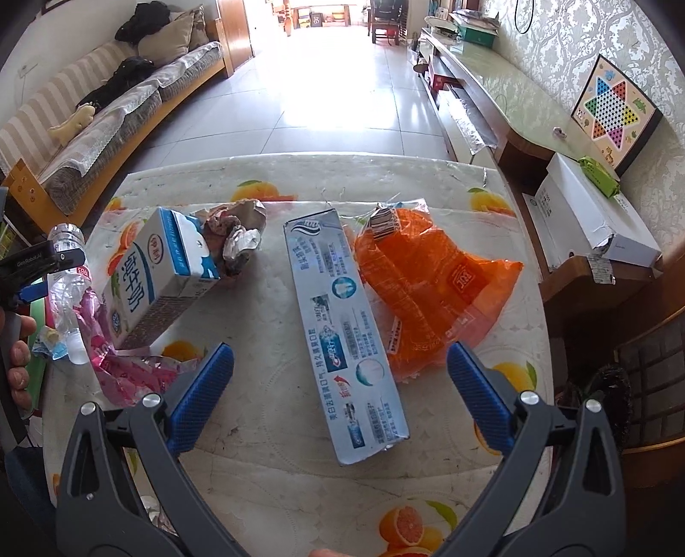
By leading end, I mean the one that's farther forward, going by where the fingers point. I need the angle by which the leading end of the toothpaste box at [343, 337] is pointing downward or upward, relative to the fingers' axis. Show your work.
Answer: Ends: upper [309, 215]; lower [378, 456]
Axis, lower to upper (right, down, forward): [-0.26, -0.84, 0.47]
Fingers: [-0.01, -0.29, 0.96]
Result: upward by 44°
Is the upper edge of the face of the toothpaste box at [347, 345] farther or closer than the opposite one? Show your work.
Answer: Normal (right, down, forward): [-0.04, -0.48, -0.88]
Result: farther
